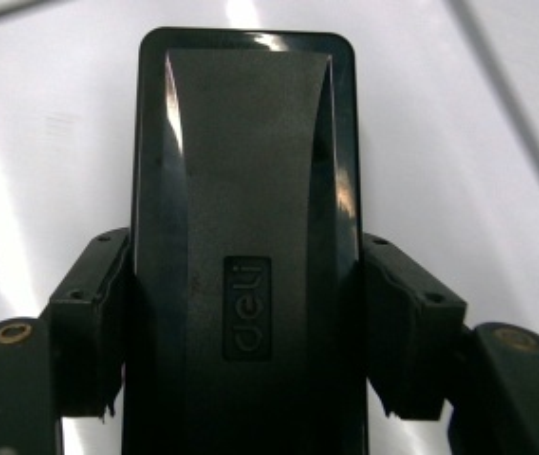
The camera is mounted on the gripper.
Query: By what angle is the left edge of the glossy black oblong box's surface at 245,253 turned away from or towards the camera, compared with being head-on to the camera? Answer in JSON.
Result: {"direction": "towards", "degrees": 7}
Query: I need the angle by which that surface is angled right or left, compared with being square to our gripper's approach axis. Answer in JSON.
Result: {"direction": "left", "degrees": 1}
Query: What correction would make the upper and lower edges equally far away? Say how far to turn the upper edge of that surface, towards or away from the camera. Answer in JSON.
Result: {"turn": "towards", "degrees": 4}
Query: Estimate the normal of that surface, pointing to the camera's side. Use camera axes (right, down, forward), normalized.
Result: x=0.17, y=-0.14, z=-0.98
